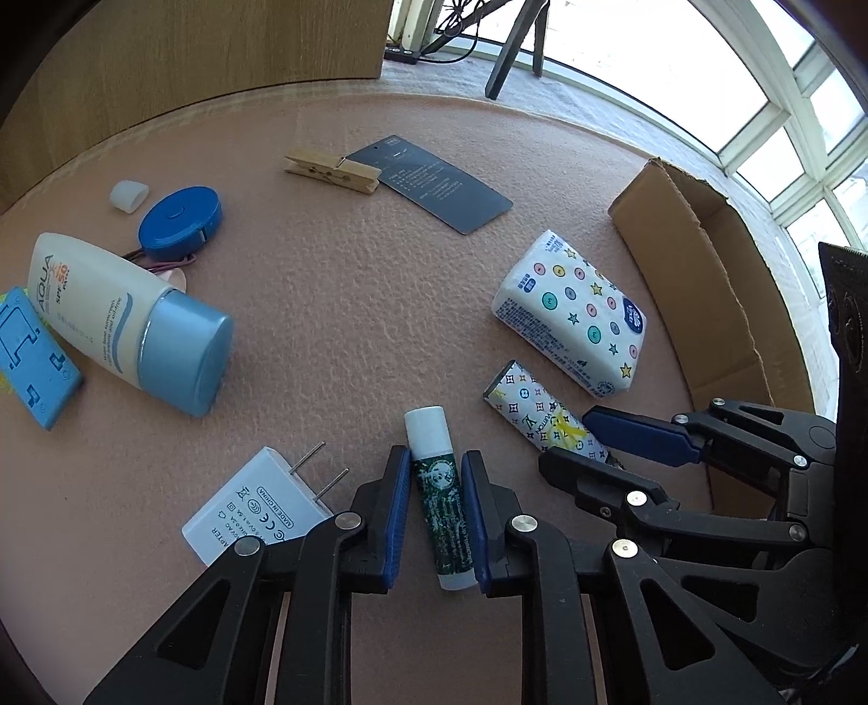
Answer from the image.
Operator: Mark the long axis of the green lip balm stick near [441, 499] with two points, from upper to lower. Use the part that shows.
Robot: [423, 407] and [460, 589]
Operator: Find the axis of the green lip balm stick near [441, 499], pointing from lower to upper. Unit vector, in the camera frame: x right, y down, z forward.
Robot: x=-0.19, y=-0.94, z=0.29
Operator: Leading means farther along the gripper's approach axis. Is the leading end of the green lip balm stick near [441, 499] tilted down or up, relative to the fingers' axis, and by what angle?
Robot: 61 deg up
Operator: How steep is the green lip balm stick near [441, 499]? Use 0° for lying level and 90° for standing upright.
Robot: 2 deg
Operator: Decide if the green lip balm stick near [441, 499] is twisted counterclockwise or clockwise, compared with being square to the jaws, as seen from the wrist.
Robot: counterclockwise
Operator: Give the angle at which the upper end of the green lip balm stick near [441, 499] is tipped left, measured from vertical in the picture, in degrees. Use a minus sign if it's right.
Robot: 11
